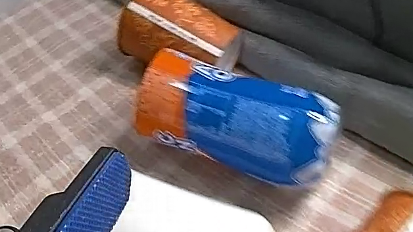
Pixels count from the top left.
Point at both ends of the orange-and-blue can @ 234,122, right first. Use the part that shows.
331,156 and 139,84
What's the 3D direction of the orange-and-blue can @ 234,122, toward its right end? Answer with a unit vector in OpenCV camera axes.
x=0.91, y=0.34, z=-0.25
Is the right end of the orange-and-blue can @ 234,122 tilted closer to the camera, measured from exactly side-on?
Yes
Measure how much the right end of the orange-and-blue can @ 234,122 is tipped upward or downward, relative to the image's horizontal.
Down by 20 degrees
